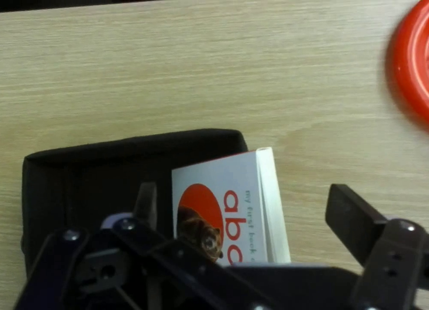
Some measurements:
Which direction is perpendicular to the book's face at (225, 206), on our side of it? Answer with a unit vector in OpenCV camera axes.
[-0.80, -0.01, -0.60]

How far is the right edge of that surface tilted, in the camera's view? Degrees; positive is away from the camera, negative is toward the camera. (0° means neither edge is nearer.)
-51

